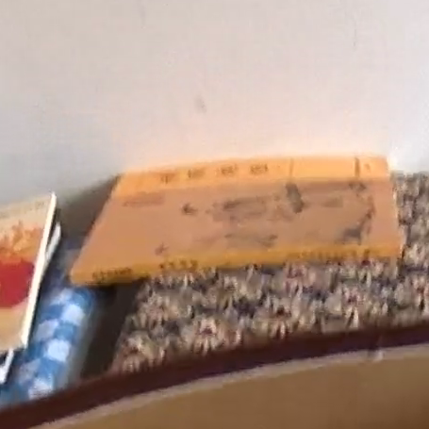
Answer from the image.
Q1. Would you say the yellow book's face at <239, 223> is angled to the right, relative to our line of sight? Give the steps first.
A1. Normal (right, down, forward): [-0.12, -0.88, -0.46]
Result: no

